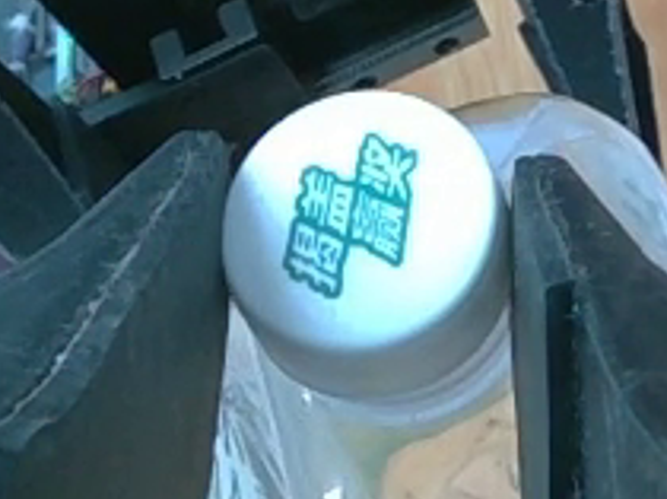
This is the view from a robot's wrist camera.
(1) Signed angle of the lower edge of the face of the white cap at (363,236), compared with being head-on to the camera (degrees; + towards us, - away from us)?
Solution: 11
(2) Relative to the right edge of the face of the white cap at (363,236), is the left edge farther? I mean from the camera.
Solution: Yep
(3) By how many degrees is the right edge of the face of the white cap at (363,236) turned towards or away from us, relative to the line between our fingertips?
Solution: 5° towards
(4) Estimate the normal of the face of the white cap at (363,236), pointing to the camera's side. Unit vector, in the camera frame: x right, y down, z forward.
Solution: x=-0.17, y=-0.19, z=-0.97
